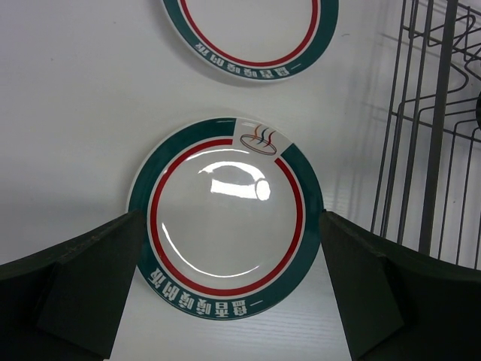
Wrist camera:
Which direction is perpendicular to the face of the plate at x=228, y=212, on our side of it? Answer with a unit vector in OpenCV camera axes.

x=0.23, y=-0.04, z=-0.97

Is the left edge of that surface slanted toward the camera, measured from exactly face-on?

yes

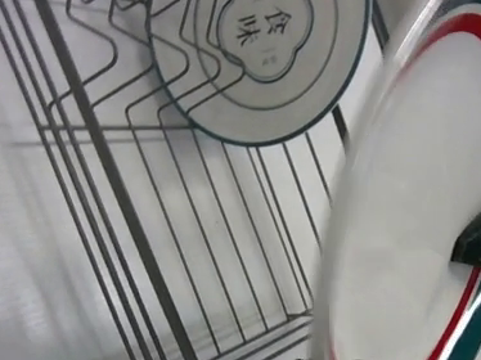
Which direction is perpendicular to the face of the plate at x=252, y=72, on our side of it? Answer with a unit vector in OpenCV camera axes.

x=-0.48, y=0.03, z=-0.88

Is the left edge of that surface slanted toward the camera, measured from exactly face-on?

no

